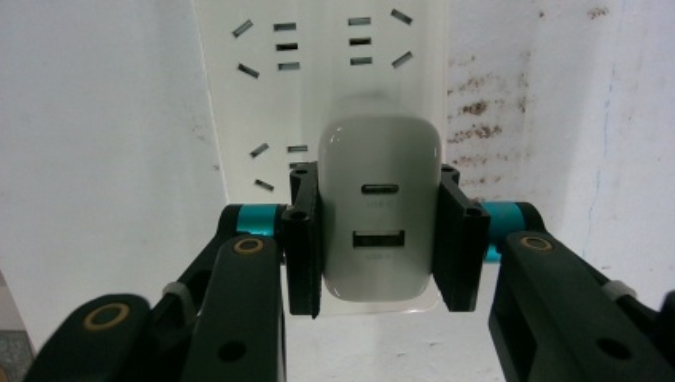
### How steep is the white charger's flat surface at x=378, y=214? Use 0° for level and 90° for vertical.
4 degrees

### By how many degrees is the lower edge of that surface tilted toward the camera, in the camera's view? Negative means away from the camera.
-18

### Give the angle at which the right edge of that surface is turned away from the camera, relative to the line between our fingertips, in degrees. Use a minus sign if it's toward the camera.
0

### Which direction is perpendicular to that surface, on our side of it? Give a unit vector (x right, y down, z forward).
[0.00, 0.25, -0.97]

